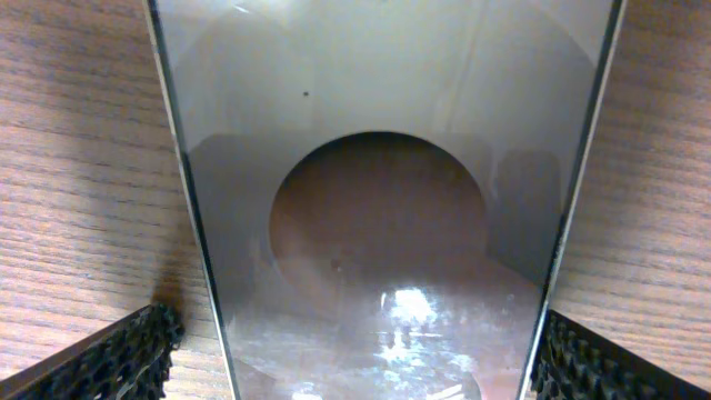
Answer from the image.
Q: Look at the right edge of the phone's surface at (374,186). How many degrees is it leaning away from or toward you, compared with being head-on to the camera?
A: Away from me by 3°.
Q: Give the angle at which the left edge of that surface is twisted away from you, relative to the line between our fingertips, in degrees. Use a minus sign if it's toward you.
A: 0
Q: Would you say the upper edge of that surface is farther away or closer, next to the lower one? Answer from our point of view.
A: Closer.
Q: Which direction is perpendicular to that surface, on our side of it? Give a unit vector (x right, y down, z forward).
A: x=0.00, y=0.38, z=-0.92
